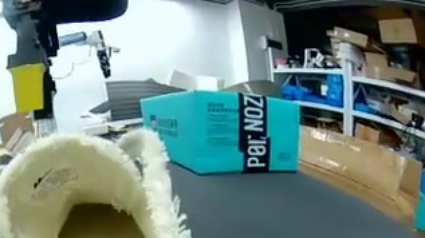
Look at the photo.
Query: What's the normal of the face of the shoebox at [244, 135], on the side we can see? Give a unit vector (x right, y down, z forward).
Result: (0.46, 0.04, -0.89)
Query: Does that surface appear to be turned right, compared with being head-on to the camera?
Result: Yes
